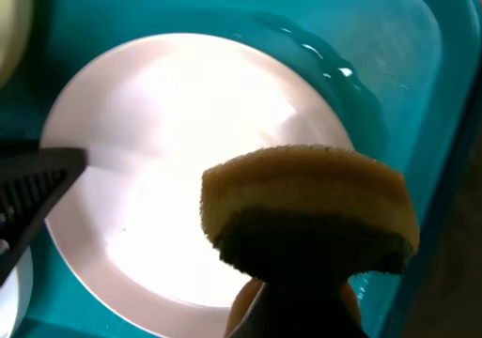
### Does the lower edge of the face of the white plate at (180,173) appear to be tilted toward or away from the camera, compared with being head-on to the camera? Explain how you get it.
Normal (right, down, forward): (-0.23, 0.26, -0.94)
Result: Away

